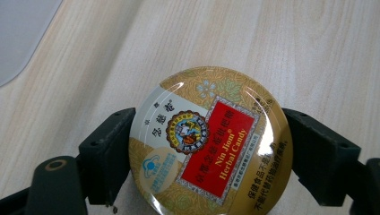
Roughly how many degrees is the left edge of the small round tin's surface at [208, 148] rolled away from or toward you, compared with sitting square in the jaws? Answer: away by 1 degree
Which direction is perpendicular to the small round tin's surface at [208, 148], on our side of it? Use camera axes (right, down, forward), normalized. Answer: x=-0.02, y=-0.16, z=-0.99
